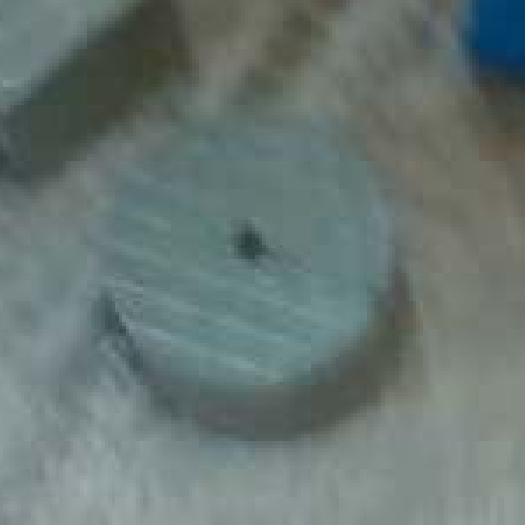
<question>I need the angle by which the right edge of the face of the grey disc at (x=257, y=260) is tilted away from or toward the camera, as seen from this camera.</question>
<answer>Toward the camera by 9 deg.</answer>
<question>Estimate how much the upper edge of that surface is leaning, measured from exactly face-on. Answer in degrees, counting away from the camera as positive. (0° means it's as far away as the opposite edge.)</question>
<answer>22</answer>
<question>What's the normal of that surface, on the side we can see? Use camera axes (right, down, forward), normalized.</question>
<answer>(-0.14, -0.37, -0.92)</answer>
